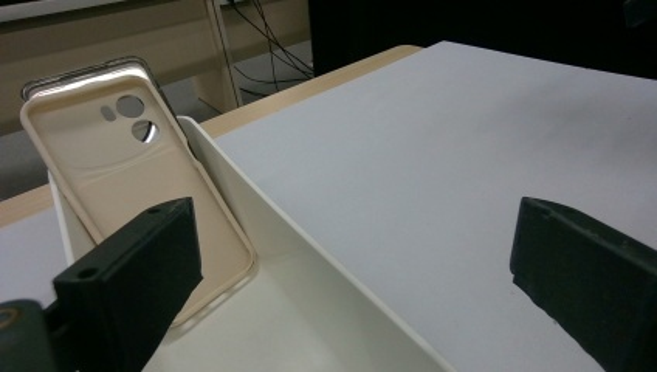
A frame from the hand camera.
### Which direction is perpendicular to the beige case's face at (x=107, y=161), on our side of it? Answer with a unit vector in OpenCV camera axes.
(0.53, -0.21, -0.83)

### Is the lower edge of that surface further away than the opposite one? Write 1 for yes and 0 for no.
0

